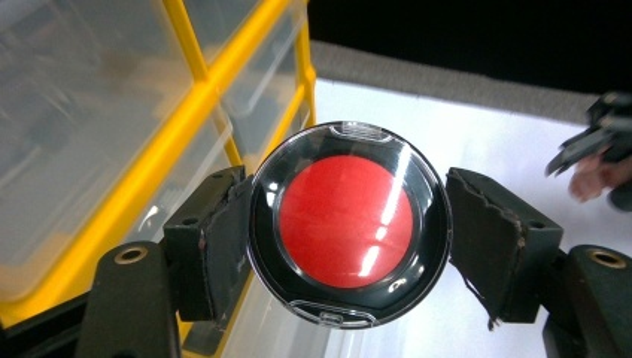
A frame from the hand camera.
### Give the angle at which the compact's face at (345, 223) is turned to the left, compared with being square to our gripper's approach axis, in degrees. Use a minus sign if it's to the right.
-1

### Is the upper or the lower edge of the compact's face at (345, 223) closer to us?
Lower.

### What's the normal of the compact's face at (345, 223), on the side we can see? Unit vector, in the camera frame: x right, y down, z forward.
x=0.01, y=-0.30, z=-0.95

